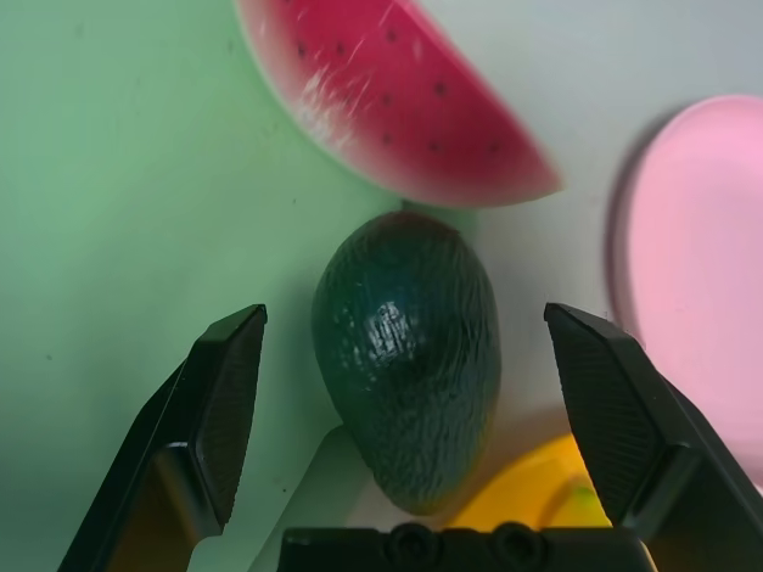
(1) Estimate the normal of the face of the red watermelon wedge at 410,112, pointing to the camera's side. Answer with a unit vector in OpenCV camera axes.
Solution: x=-0.28, y=0.59, z=-0.76
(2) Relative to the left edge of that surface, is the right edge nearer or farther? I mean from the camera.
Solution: Nearer
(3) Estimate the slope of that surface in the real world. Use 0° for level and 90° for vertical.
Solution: 58 degrees
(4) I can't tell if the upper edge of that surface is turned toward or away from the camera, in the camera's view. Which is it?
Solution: Toward the camera
